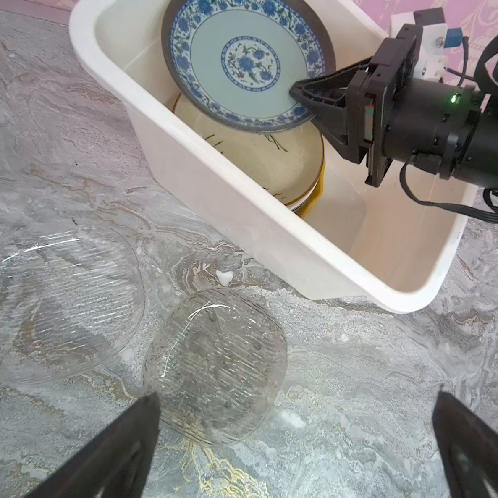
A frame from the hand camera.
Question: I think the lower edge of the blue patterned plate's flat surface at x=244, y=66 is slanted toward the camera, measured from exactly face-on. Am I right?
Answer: yes

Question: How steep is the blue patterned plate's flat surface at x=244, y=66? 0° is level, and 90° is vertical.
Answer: 10 degrees

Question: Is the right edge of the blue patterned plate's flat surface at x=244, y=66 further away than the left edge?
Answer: yes

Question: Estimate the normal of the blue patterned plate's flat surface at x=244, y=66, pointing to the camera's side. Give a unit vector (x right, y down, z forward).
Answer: (0.11, -0.09, -0.99)

